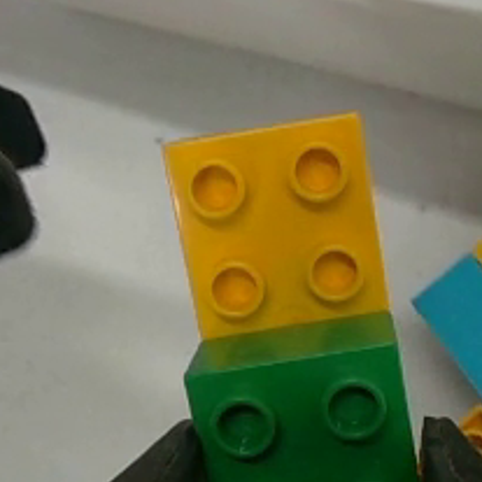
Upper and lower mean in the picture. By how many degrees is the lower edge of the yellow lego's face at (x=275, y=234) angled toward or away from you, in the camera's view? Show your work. Normal (right, down, forward): [-0.14, 0.06, -0.99]
Result: 3 deg away
